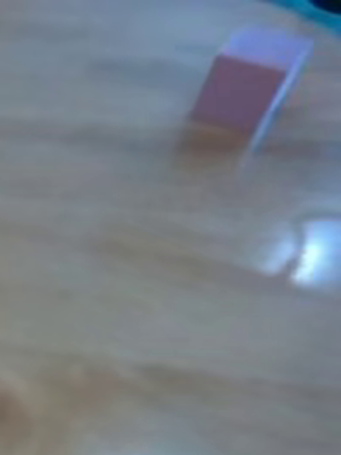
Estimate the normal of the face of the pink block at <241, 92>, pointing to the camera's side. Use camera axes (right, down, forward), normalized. [-0.36, 0.50, -0.79]
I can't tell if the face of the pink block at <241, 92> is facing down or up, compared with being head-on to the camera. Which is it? down
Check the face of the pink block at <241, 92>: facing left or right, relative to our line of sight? left
